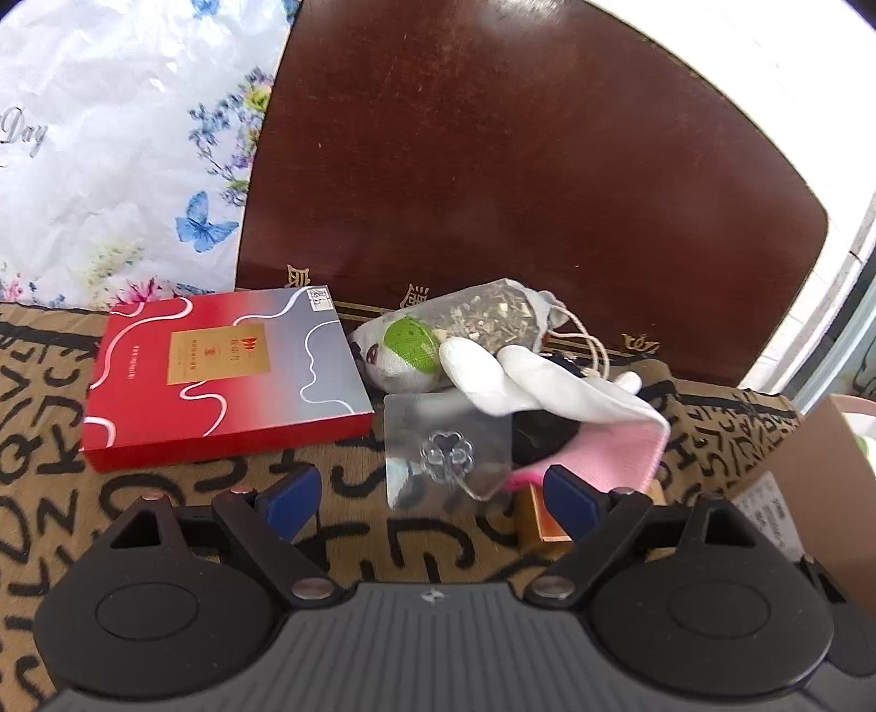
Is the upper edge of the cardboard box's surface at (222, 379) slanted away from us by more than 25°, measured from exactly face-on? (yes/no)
yes
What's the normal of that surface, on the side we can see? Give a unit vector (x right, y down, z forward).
[0.26, -0.71, -0.65]
